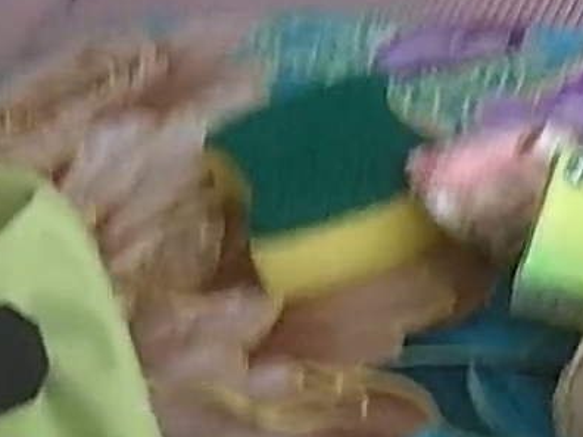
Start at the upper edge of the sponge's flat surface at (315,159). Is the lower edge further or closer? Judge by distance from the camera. closer
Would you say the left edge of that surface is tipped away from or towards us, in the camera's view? away
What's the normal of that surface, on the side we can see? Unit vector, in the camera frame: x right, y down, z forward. [-0.28, -0.79, -0.54]
